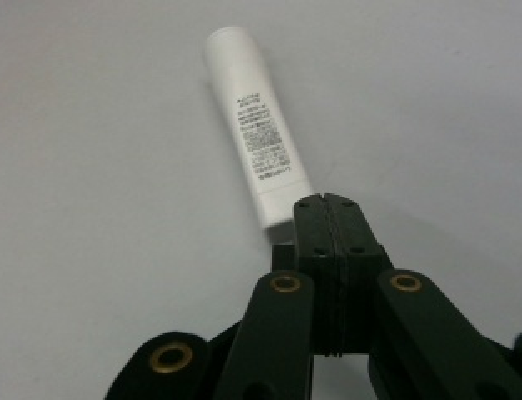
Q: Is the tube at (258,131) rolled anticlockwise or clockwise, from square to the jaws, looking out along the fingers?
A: Anticlockwise
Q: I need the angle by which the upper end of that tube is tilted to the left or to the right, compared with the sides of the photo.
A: To the left by 19°
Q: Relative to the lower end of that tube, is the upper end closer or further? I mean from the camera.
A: Further
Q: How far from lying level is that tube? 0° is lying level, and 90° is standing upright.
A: 0°
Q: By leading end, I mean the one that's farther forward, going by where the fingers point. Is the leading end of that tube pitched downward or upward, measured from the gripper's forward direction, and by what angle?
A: Upward by 43°
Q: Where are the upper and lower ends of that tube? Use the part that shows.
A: (223,27) and (291,225)
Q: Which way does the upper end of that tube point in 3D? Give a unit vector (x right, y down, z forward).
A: [-0.26, -0.84, 0.48]
